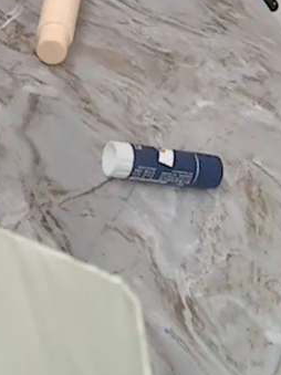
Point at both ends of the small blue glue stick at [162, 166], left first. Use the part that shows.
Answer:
[101, 158] and [223, 174]
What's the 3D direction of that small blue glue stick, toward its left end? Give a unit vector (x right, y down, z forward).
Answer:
(-0.89, -0.10, -0.45)
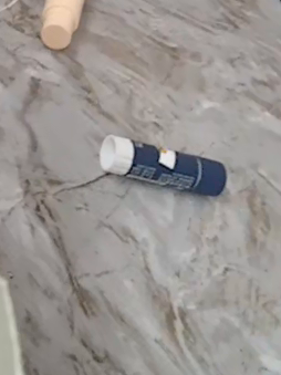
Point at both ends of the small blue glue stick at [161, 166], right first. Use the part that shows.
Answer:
[225, 183] and [99, 150]
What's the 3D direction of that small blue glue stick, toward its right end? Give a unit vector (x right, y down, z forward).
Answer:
(0.86, 0.18, 0.48)
